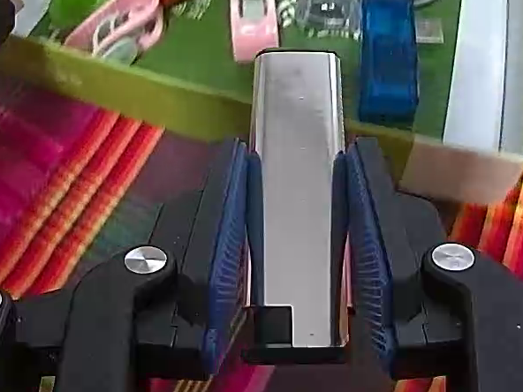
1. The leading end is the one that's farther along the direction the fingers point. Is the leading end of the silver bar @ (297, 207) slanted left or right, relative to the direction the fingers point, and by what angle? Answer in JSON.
{"direction": "left", "degrees": 1}
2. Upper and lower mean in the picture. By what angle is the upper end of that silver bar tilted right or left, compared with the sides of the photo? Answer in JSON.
{"direction": "left", "degrees": 1}
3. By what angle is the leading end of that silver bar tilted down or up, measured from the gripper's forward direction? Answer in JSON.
{"direction": "up", "degrees": 32}
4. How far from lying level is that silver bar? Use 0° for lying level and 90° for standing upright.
0°.
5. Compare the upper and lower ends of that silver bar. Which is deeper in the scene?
Upper.
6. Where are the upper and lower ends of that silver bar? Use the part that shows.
(294, 50) and (299, 362)
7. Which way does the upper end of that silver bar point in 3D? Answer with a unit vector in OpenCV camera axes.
x=0.02, y=-0.91, z=0.41
